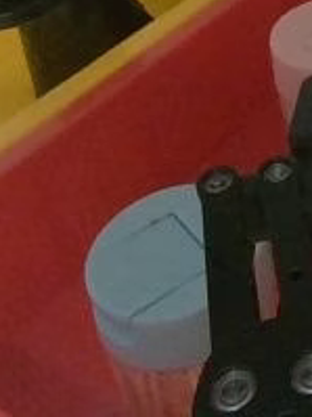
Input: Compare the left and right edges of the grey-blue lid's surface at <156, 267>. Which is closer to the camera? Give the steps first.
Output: Normal (right, down, forward): x=-0.21, y=-0.65, z=-0.73
Result: the right edge
